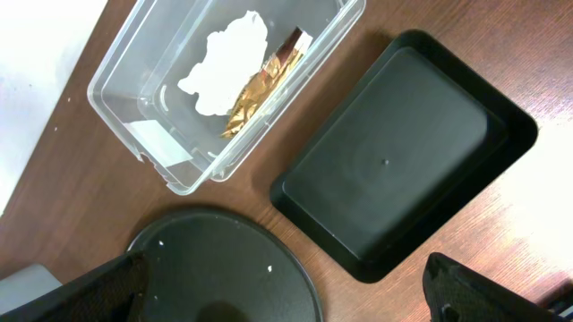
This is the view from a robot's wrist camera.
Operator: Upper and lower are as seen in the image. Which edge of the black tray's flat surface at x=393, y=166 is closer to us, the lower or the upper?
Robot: upper
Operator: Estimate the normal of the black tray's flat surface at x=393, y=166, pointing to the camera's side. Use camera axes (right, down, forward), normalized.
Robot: x=-0.25, y=0.16, z=-0.95
